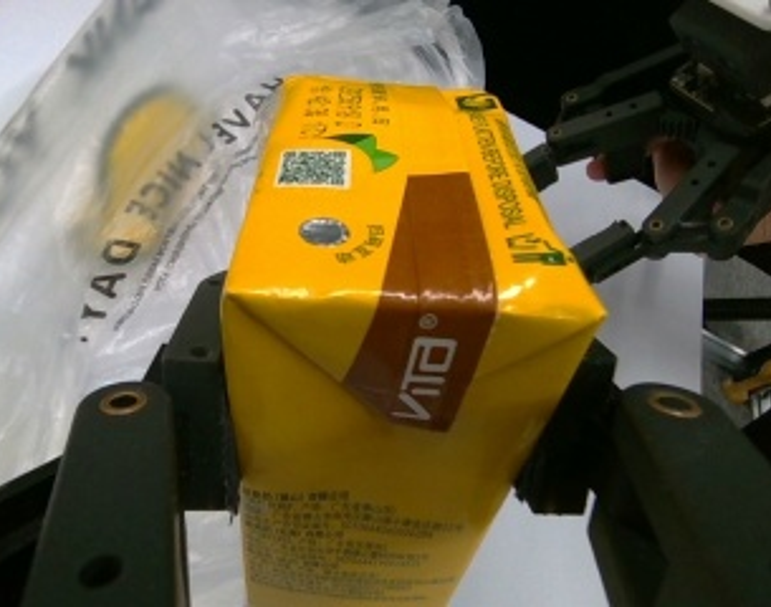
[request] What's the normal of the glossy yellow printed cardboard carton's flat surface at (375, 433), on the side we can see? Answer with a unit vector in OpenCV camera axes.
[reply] x=0.07, y=0.61, z=-0.79
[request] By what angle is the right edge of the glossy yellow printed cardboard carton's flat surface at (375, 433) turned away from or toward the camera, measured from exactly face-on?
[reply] 4 degrees away from the camera
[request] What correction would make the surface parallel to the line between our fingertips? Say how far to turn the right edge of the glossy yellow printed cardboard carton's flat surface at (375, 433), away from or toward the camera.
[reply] turn it 3 degrees away from the camera
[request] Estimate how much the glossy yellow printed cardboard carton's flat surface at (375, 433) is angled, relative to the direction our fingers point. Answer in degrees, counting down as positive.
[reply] 20
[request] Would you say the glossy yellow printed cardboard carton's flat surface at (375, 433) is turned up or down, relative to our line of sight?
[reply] down
